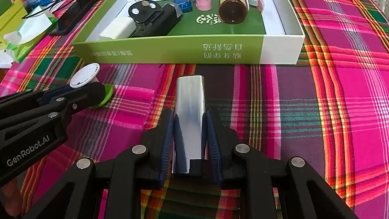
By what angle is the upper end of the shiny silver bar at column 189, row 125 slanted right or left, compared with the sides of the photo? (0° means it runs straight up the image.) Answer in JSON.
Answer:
{"direction": "right", "degrees": 2}
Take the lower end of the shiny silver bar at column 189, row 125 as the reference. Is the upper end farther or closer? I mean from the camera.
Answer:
farther
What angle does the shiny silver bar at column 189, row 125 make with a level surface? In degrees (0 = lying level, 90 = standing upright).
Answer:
1°
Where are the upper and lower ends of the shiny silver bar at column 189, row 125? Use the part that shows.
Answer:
column 191, row 75 and column 187, row 174
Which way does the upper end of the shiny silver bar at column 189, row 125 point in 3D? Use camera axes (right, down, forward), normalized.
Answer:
[0.02, -0.88, 0.47]
